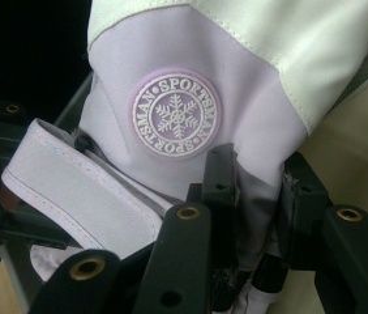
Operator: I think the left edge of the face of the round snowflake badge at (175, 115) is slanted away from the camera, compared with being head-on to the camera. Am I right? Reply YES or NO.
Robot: YES
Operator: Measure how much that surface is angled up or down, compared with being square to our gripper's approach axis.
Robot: 3 deg up
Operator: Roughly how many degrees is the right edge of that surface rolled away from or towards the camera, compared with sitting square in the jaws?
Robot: 0 deg
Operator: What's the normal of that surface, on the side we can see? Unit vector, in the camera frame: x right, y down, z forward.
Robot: (-0.13, 0.26, -0.96)
